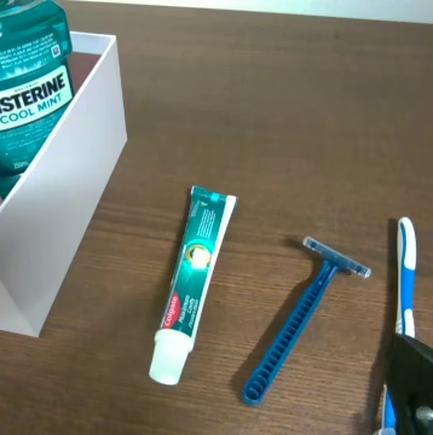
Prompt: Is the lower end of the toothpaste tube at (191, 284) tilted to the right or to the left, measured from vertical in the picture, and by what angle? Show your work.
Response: Ends: lower (163, 384); upper (217, 191)
Result: 16° left.

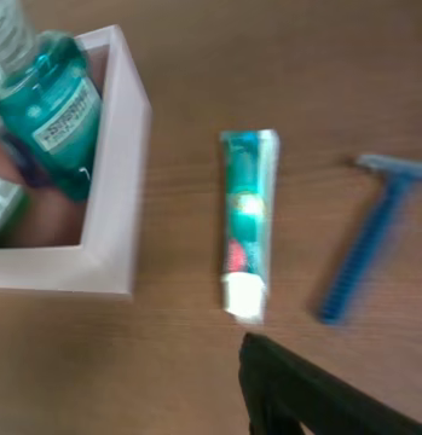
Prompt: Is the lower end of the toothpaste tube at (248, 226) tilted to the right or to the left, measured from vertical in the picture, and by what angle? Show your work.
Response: Ends: lower (244, 322); upper (251, 130)
Result: 2° left.

